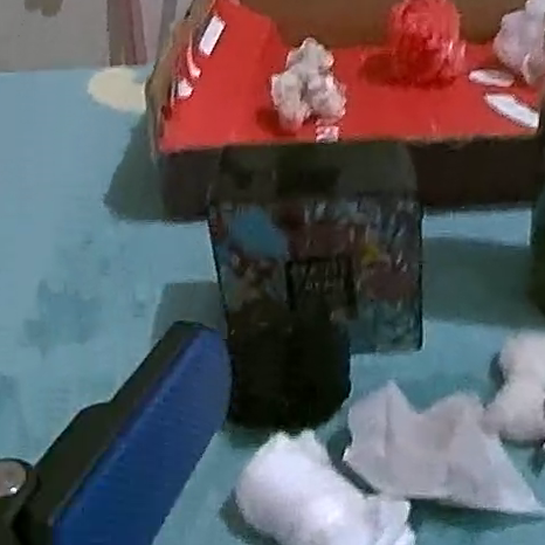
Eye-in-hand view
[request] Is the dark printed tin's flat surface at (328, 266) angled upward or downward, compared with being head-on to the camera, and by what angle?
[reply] Downward by 35°.
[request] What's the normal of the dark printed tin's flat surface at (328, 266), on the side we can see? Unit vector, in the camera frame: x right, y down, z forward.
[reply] x=-0.02, y=0.58, z=-0.82
